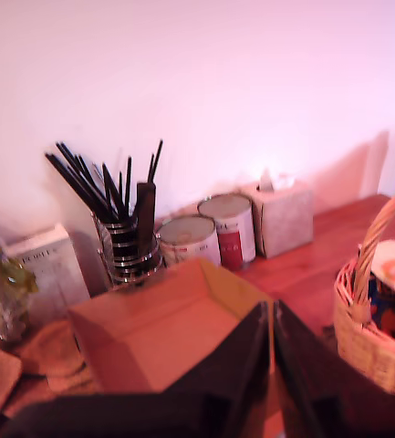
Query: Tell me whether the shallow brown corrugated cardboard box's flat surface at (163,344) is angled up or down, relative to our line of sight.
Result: up
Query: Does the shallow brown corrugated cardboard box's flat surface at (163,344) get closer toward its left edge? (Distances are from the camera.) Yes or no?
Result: no
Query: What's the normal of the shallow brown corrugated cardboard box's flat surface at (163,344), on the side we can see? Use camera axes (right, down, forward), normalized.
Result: x=-0.19, y=-0.91, z=-0.37
